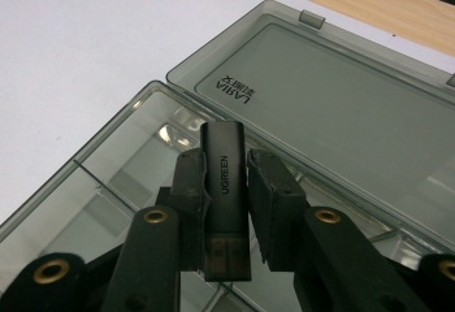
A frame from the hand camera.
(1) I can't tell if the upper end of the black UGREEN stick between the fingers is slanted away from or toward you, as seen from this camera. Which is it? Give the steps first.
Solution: Ends: upper column 224, row 121; lower column 227, row 281
Axis, lower to upper (right, down, forward): x=-0.02, y=-0.90, z=0.43
Result: away
